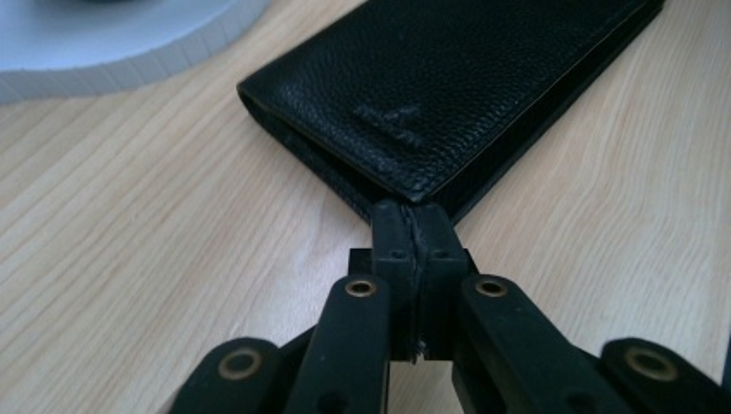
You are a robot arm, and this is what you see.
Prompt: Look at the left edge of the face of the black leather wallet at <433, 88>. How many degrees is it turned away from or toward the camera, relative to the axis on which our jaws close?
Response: 4 deg away

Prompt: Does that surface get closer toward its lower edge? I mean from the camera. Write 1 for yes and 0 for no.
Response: 1

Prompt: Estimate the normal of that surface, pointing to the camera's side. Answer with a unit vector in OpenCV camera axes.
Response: [-0.07, -0.50, -0.86]

